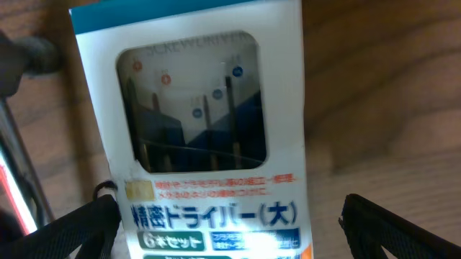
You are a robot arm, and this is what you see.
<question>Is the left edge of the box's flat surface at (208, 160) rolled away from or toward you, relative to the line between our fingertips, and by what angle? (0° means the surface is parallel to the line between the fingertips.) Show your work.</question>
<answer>Normal (right, down, forward): (-0.07, 0.13, -0.99)
Line between the fingertips: (1.00, 0.01, 0.00)
Result: 4 deg away</answer>
